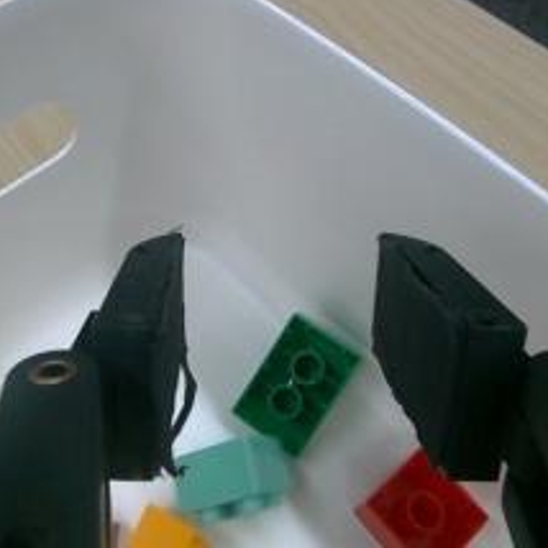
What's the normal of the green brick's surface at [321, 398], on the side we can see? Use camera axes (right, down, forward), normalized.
[-0.05, -0.30, -0.95]
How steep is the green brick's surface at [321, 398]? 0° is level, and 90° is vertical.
10°
